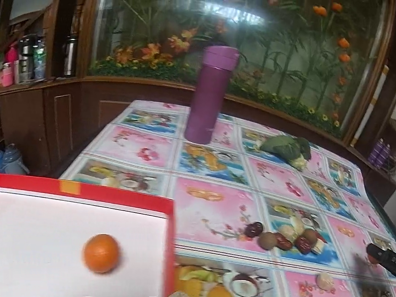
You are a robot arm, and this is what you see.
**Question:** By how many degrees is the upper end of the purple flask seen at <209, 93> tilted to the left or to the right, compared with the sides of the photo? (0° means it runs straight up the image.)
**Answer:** 16 degrees right

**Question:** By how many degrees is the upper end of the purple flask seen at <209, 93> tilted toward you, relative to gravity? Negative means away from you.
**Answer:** 2

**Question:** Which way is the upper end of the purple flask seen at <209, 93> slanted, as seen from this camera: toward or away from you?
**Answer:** toward

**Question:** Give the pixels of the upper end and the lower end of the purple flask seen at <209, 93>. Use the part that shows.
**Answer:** <223, 44> and <195, 143>

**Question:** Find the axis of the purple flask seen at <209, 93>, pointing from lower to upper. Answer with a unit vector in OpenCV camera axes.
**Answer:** [0.24, -0.88, -0.42]

